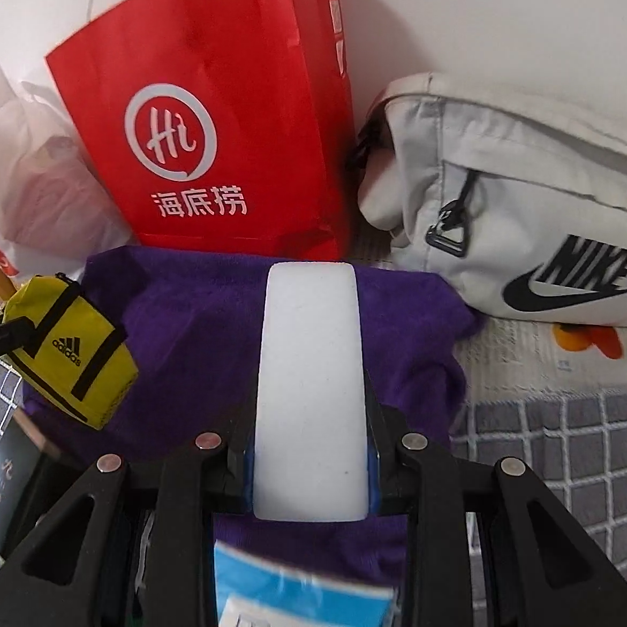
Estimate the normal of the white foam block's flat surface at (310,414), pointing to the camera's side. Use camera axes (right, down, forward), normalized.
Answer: (0.01, -0.55, -0.84)
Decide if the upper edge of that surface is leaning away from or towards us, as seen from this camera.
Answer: Away
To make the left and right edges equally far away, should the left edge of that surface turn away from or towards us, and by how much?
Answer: 0°
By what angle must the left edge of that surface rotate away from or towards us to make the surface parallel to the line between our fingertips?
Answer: 0°
